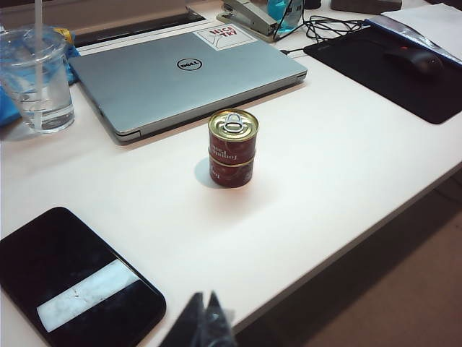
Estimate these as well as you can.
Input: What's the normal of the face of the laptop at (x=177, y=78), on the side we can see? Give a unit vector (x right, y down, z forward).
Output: (0.03, -0.70, -0.71)
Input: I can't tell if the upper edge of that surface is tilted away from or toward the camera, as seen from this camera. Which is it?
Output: Away from the camera
